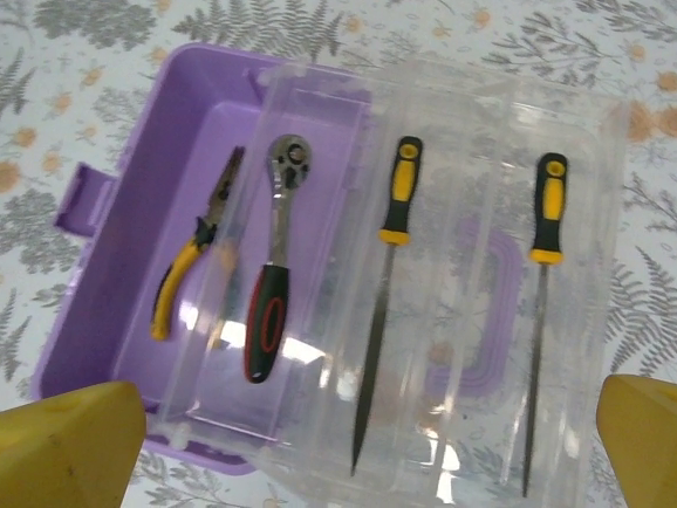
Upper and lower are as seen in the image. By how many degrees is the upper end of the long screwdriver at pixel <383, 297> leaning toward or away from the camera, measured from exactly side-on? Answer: 3° away
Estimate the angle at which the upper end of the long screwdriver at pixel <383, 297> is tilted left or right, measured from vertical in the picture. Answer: 10° right
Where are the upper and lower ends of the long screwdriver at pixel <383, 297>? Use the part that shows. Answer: <411, 136> and <351, 475>
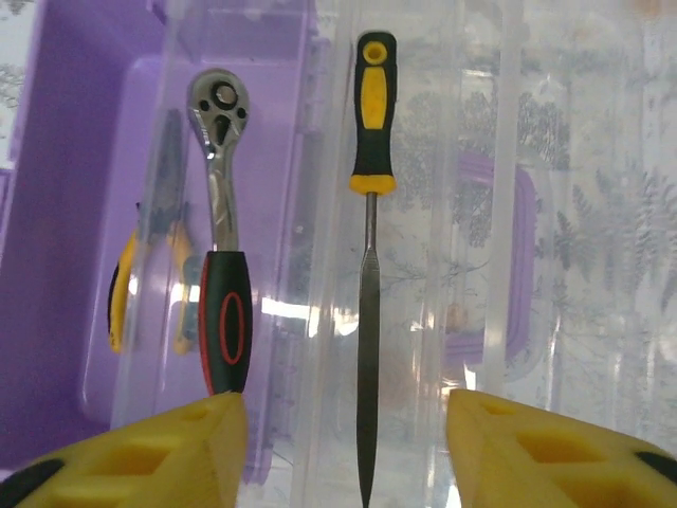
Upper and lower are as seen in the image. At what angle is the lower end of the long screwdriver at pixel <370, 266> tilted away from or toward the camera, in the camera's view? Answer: 1° toward
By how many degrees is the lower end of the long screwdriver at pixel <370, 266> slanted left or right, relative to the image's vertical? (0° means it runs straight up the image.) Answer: 1° left
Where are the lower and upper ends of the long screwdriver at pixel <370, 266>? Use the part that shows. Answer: <365, 507> and <375, 32>
